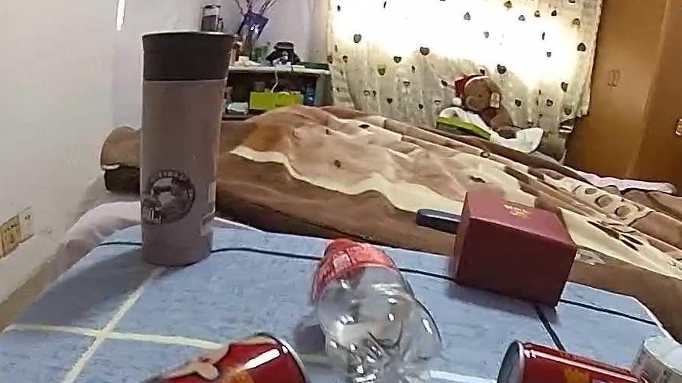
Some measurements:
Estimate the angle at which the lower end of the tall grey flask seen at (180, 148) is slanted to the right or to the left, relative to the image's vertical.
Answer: 5° left
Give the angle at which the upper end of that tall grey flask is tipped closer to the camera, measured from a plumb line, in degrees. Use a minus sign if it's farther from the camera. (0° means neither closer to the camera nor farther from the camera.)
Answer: 0
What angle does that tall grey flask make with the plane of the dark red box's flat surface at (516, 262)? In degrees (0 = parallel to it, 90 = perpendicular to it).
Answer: 0°
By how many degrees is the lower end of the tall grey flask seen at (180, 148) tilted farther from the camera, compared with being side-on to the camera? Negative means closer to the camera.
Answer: 10
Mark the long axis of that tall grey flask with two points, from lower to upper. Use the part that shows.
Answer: (174, 268) and (194, 31)
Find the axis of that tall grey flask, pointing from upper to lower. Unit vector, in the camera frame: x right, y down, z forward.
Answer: (-0.18, 0.96, 0.23)
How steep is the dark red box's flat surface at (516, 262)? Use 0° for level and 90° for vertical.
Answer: 88°
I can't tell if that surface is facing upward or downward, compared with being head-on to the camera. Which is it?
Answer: down
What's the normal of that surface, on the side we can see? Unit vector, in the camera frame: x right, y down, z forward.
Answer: (-0.19, 0.19, -0.96)
